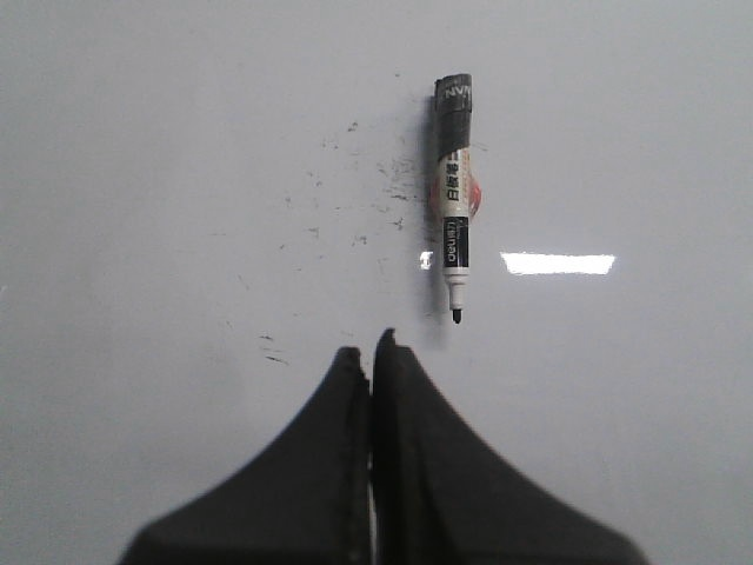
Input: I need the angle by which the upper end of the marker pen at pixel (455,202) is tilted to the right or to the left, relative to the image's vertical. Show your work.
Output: Ends: upper (454,75); lower (456,323)
Result: 1 deg left
